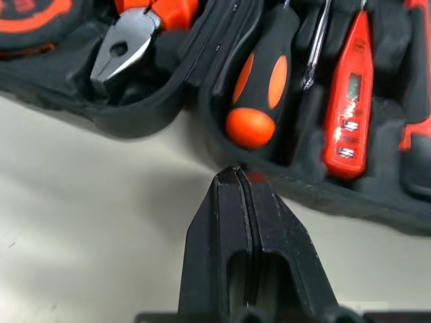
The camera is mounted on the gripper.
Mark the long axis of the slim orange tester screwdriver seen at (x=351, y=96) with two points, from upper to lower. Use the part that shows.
(x=362, y=1) and (x=341, y=178)
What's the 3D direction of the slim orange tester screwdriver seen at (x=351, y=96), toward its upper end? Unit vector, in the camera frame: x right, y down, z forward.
(0.31, -0.85, 0.43)
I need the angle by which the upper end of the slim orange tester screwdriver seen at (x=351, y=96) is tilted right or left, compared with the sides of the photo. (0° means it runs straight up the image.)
right by 7°
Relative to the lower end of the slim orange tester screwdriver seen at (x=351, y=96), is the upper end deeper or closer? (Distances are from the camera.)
deeper
